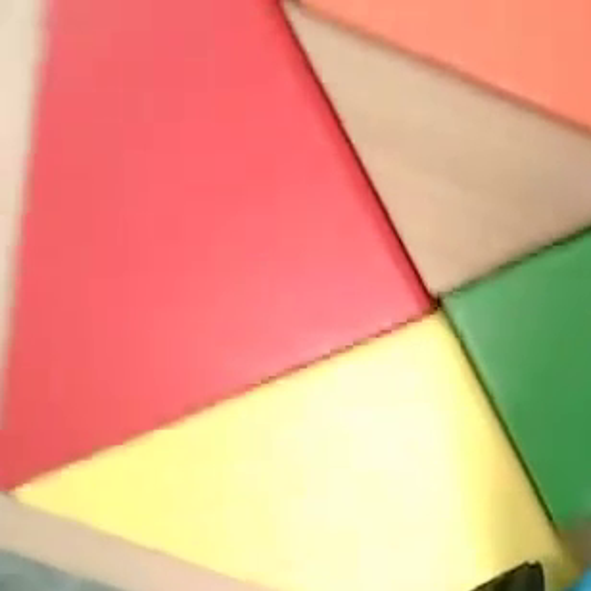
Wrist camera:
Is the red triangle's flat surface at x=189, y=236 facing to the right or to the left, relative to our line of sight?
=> left
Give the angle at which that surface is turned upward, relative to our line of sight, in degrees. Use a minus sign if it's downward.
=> -15
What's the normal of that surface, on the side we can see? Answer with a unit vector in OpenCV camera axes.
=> (-0.38, 0.28, -0.88)
